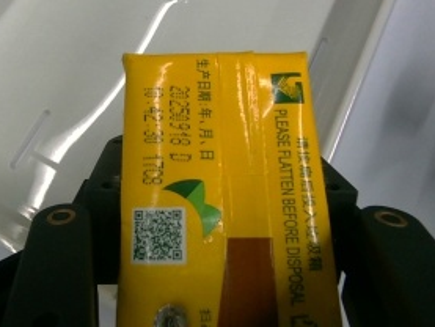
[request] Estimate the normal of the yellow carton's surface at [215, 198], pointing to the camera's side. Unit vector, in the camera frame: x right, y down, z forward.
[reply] (0.13, -0.14, -0.98)
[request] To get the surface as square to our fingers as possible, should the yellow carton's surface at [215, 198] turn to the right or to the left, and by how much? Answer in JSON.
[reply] {"turn": "left", "degrees": 1}
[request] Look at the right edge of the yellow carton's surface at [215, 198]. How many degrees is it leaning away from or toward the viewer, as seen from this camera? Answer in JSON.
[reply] {"direction": "away", "degrees": 7}
